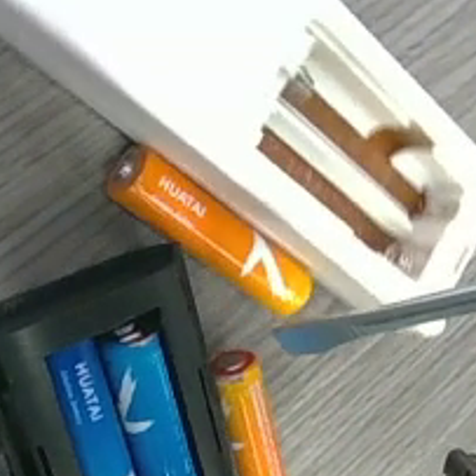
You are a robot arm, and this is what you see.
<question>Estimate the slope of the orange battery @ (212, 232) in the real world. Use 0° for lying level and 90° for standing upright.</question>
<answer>6°</answer>
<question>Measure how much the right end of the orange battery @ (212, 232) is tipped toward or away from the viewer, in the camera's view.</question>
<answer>away from the viewer by 26°</answer>
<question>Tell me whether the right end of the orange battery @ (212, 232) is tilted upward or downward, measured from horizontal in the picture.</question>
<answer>downward</answer>
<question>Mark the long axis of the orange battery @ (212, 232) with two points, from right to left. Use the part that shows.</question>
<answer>(306, 301) and (117, 162)</answer>
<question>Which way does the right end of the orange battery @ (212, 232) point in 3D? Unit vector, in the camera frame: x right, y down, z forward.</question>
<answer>x=0.72, y=0.53, z=0.45</answer>
